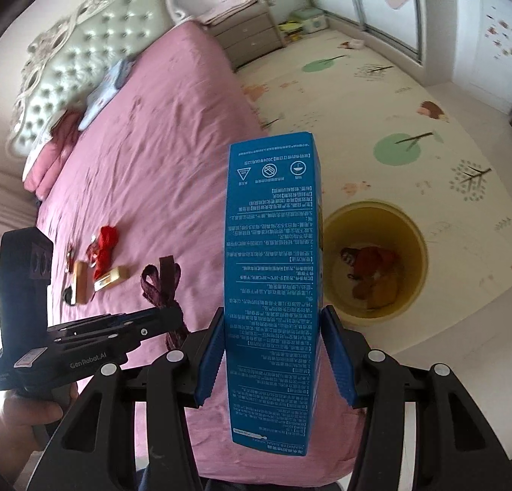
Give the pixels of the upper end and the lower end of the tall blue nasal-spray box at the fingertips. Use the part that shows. (274,131) and (272,456)
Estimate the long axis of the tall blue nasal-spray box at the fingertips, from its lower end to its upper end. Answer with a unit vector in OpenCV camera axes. x=0.01, y=-0.99, z=0.10
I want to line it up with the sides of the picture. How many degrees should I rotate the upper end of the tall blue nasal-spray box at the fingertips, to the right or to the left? 0°.
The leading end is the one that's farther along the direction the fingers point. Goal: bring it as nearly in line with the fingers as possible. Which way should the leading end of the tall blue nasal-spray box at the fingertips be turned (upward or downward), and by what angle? Turn it 71° down.
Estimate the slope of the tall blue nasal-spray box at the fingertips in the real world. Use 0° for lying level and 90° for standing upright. 8°.
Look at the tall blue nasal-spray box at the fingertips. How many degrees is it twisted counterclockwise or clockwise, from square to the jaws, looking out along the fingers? 0°.
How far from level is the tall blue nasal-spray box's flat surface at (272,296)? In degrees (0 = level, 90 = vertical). 9°.
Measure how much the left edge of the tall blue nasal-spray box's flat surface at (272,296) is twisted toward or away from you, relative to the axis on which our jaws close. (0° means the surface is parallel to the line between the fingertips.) 18° away.
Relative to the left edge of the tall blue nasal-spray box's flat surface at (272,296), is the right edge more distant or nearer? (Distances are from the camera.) Nearer.
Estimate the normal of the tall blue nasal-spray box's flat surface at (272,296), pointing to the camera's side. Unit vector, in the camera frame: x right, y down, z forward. x=-0.37, y=-0.10, z=-0.92
